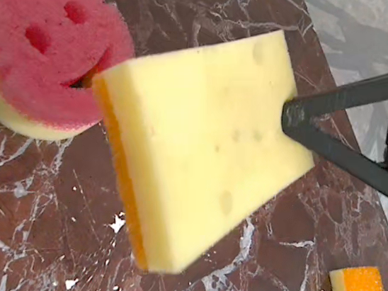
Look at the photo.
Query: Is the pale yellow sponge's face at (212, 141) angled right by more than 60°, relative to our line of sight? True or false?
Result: false
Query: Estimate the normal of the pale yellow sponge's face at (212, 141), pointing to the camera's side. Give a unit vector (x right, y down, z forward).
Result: (0.64, -0.10, -0.77)
